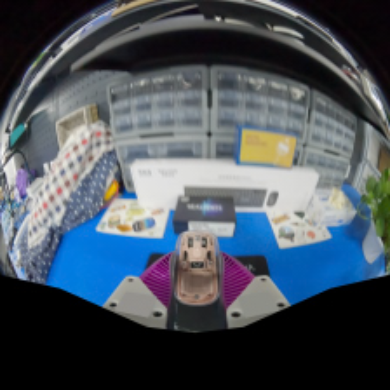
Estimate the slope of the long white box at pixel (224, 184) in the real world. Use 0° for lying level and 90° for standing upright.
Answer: 3°
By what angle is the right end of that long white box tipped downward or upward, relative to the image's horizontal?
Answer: downward by 5°
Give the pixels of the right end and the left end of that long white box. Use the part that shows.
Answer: (316, 194) and (130, 177)
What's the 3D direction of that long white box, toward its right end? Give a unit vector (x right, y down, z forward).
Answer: [1.00, 0.08, -0.06]
